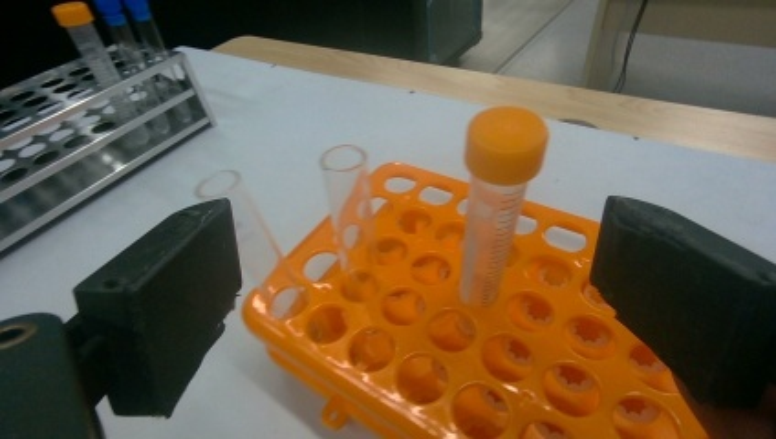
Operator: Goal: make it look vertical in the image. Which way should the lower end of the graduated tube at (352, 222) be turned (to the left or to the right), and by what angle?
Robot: turn it 6 degrees to the left
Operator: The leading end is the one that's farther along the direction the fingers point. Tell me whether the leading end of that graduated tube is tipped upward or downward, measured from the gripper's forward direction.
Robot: downward
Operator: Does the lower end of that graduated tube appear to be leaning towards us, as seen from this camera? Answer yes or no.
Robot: no
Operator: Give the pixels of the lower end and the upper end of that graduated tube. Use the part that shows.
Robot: (360, 300) and (344, 145)
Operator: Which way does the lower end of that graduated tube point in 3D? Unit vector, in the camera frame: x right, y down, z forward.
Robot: x=0.01, y=0.67, z=0.74
